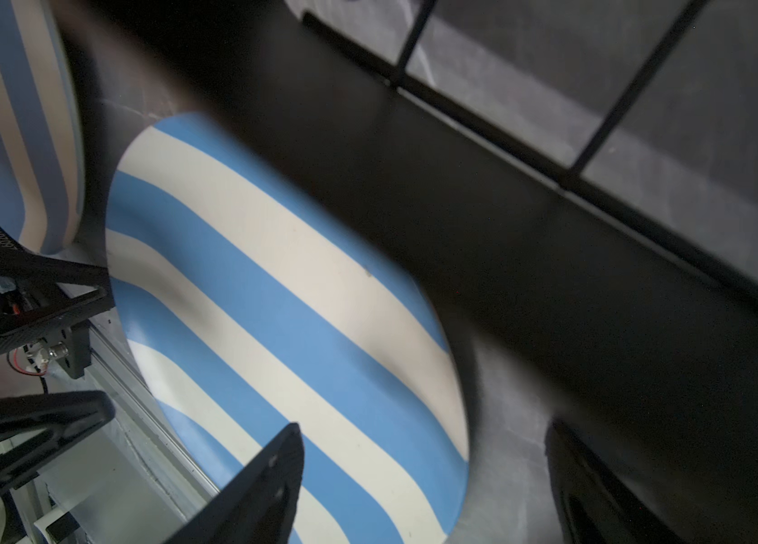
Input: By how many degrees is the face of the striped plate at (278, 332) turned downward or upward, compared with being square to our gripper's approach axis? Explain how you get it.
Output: Normal (right, down, forward): x=-0.50, y=0.31, z=-0.81
Fingers: x=0.12, y=-0.47, z=0.87
Result: 9 degrees upward
